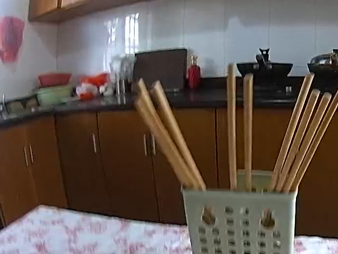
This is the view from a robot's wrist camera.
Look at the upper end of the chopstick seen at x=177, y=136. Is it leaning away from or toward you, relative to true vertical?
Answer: toward
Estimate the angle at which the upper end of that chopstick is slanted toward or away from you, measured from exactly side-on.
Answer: toward by 22°
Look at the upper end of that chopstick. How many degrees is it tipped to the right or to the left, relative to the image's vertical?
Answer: left by 25°
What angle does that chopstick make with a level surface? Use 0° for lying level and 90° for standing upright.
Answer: 67°
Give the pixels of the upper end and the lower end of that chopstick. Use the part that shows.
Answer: x=153, y=82 and x=203, y=191
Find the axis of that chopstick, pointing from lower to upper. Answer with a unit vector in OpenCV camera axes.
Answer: (-0.41, -0.85, -0.33)
